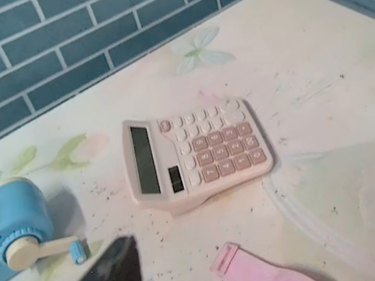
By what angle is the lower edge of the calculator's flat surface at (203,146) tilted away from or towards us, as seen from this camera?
46 degrees towards
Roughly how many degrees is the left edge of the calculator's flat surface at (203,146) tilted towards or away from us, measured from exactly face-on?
9 degrees away
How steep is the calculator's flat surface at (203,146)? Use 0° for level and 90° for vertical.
8 degrees
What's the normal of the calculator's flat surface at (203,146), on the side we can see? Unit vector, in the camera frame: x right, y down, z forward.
[-0.13, -0.73, -0.68]
